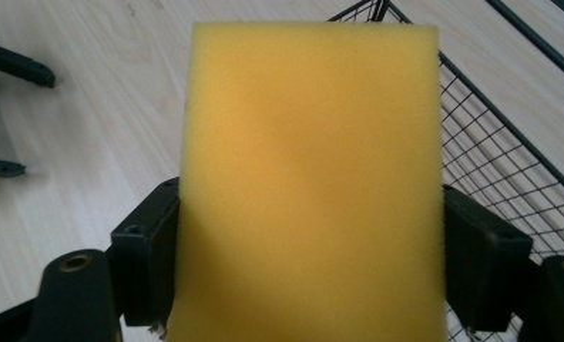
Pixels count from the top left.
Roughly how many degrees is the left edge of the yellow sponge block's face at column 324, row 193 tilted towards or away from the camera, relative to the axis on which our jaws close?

Away by 2°.

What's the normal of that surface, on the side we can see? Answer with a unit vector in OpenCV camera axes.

[0.01, -0.05, -1.00]

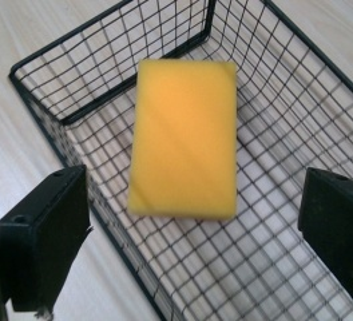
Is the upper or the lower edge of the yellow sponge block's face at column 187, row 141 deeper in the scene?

Upper.

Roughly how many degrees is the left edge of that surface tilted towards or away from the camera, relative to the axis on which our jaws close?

Away by 2°.

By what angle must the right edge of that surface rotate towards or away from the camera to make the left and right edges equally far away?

Turn it towards the camera by 3°.

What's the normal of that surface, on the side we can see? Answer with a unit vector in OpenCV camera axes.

[0.02, -0.22, -0.98]

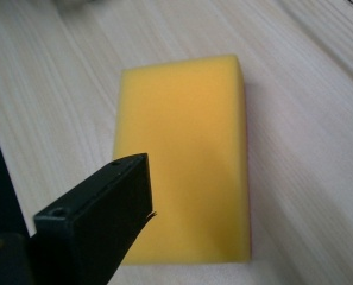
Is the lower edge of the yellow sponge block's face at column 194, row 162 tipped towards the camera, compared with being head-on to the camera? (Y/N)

Y

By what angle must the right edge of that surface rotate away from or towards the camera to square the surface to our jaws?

Turn it away from the camera by 10°.

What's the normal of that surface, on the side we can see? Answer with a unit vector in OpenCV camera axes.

[-0.41, -0.26, -0.87]

